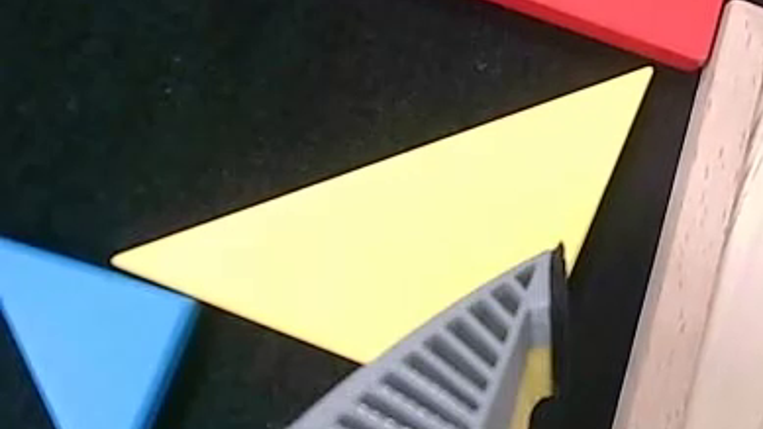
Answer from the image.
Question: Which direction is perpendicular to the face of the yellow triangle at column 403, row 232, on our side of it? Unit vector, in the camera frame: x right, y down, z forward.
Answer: (-0.02, -0.06, -1.00)

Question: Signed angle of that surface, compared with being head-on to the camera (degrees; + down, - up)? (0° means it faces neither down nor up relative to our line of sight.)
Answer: -2

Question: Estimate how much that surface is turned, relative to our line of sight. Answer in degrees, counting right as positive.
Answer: 0

